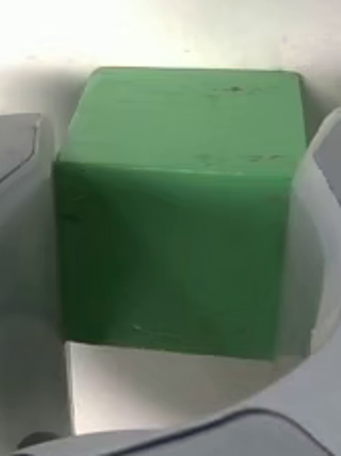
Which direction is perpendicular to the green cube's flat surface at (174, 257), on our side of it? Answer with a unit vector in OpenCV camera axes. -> [-0.08, 0.45, -0.89]
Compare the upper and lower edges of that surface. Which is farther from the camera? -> lower
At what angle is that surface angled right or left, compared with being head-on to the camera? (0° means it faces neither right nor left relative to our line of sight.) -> 5° left
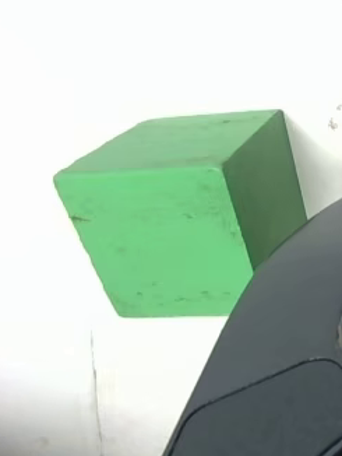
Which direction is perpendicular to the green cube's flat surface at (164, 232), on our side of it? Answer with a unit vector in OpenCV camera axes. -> [-0.44, 0.47, -0.76]
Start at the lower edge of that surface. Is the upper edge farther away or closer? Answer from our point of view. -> closer
